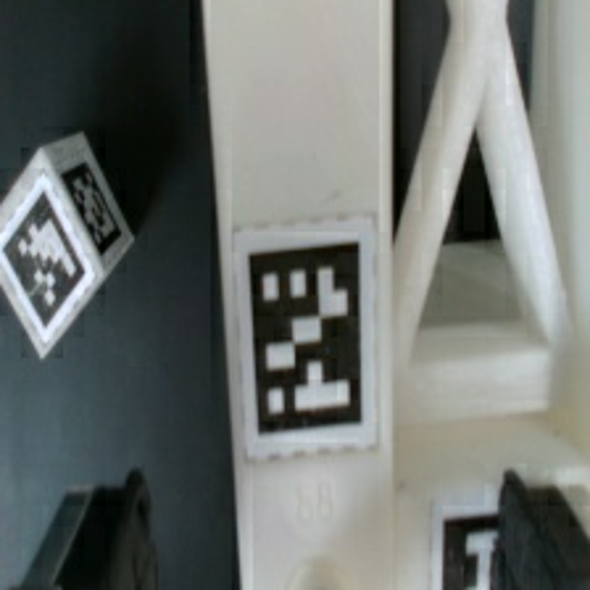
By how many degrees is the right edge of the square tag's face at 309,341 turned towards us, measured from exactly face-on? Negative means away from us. -2
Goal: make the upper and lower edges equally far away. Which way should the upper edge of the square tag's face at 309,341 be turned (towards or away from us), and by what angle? Turn it 20 degrees away from us
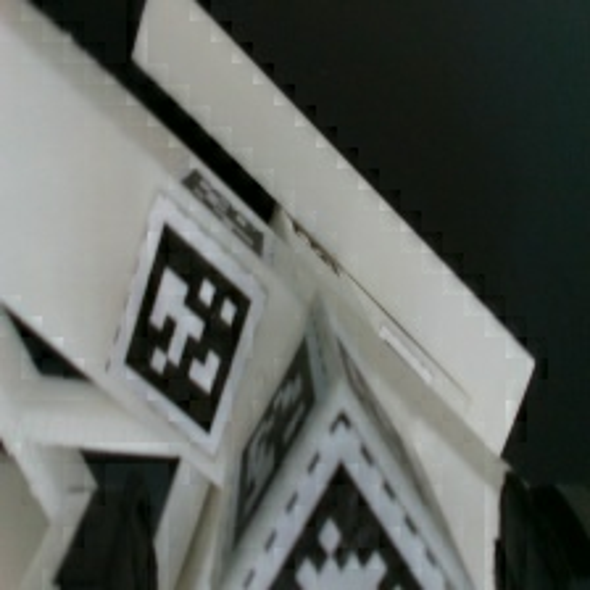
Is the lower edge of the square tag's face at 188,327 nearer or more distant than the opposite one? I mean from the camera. More distant
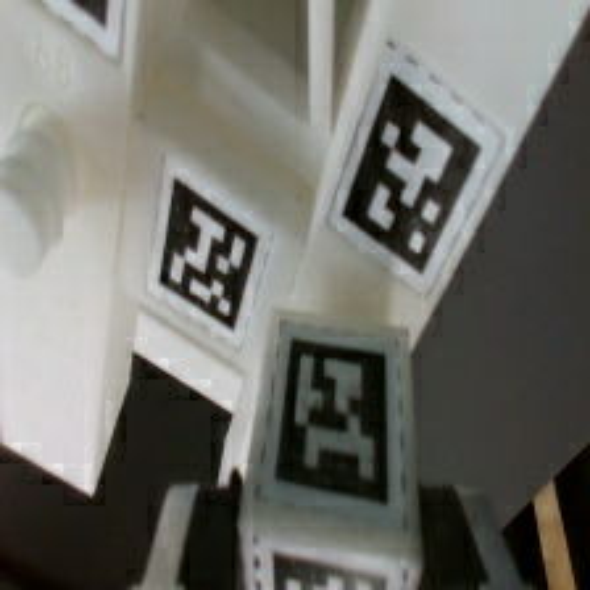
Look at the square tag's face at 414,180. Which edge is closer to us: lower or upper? Upper
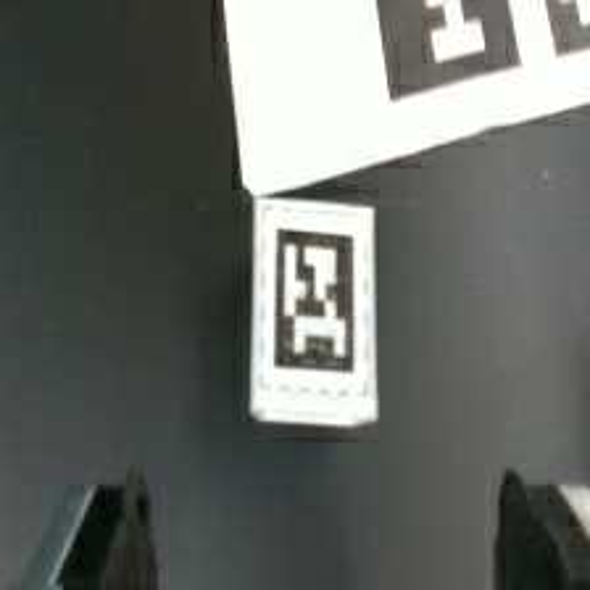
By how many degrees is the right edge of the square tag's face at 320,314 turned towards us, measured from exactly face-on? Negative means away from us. -6
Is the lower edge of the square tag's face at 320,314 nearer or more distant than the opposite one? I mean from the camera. Nearer
